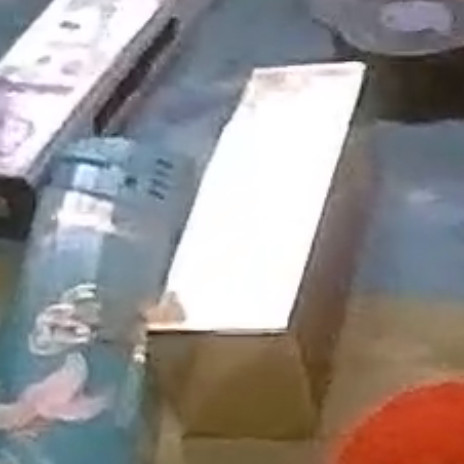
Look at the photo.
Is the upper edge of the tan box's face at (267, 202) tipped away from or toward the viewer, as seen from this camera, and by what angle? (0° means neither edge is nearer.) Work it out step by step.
Normal (right, down, forward): (-0.19, -0.78, -0.60)
Result: 54° away from the viewer
